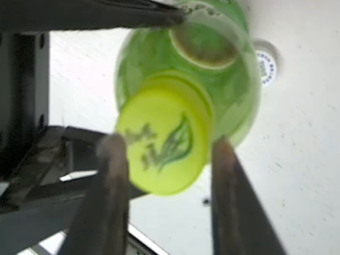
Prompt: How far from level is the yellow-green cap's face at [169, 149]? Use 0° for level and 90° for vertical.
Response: 5 deg.

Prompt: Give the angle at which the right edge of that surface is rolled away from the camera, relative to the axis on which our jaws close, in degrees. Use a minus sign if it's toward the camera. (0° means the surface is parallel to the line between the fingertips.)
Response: -4

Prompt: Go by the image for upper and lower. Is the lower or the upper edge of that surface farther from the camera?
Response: Lower.

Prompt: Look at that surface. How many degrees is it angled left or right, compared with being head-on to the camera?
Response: Left by 3 deg.

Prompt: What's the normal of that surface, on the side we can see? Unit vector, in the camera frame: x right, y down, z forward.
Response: [-0.05, 0.35, -0.94]

